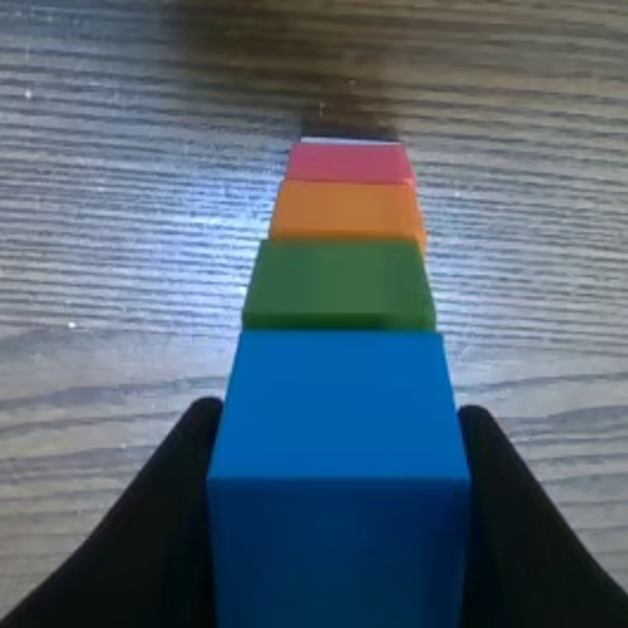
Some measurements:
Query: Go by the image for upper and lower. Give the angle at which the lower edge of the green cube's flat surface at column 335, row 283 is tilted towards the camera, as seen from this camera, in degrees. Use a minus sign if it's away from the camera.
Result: 61
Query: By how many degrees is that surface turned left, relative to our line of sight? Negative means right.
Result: 1
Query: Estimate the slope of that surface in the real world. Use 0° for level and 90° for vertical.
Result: 85°
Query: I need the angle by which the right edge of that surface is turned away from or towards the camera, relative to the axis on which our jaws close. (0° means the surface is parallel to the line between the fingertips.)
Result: 2° towards
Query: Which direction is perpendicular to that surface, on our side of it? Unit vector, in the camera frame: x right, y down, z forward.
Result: (-0.02, -0.86, -0.51)
